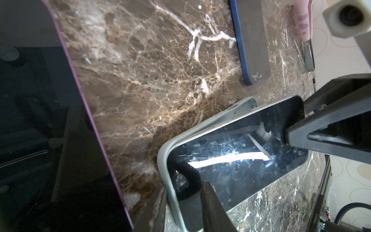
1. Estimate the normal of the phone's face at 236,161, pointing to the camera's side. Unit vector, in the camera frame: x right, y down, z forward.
[0.39, 0.06, -0.92]
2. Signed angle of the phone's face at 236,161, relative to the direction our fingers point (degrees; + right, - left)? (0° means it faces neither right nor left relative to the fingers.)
23
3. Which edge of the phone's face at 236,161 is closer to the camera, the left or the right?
left
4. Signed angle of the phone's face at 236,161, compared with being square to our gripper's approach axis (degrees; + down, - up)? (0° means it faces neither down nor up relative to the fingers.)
-23
